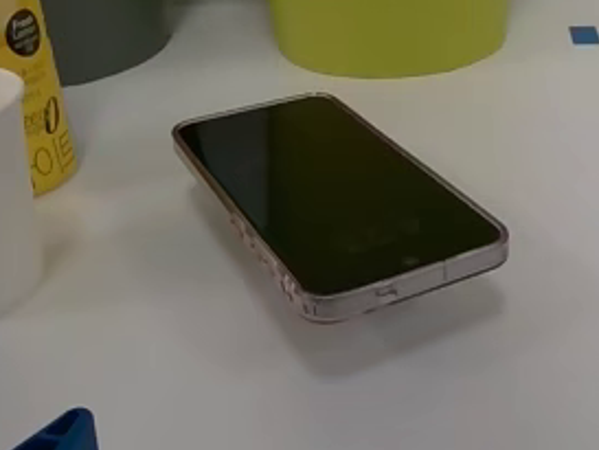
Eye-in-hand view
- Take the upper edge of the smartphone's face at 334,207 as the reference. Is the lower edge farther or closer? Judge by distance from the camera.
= closer
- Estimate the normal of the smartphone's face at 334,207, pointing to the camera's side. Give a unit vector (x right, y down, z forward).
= x=-0.10, y=-0.86, z=-0.51
